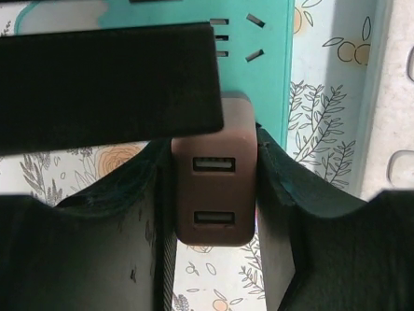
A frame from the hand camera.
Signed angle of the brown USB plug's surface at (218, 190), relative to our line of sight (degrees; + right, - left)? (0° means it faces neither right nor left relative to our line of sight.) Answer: -1
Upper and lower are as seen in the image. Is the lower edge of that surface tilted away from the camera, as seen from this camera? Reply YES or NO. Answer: YES
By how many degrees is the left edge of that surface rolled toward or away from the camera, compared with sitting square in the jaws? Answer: 0 degrees
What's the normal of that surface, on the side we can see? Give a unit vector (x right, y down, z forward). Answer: x=-0.04, y=0.39, z=-0.92
